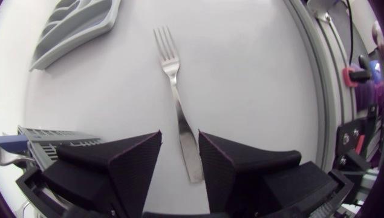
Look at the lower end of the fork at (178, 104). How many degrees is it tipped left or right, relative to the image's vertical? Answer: 13° right
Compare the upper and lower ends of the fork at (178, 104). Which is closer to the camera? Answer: lower
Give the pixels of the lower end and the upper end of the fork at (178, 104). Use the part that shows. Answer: (196, 182) and (162, 27)
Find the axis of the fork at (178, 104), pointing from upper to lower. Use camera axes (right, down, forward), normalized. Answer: [0.23, 0.97, -0.10]
